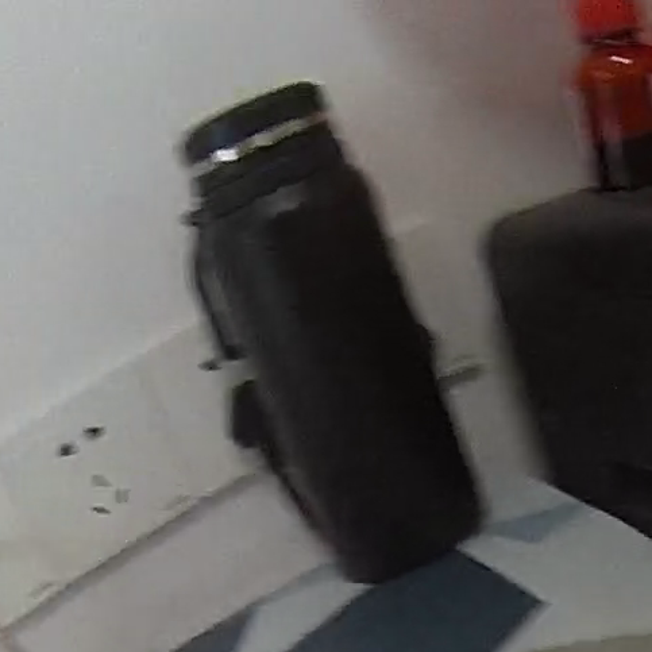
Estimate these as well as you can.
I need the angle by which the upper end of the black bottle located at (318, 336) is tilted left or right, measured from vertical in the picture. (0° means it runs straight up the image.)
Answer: left by 19 deg
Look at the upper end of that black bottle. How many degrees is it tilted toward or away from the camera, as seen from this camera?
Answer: toward by 6 deg
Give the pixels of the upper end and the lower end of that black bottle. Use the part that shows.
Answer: (242, 101) and (406, 574)
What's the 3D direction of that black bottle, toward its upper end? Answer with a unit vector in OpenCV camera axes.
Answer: [-0.35, -0.93, -0.10]
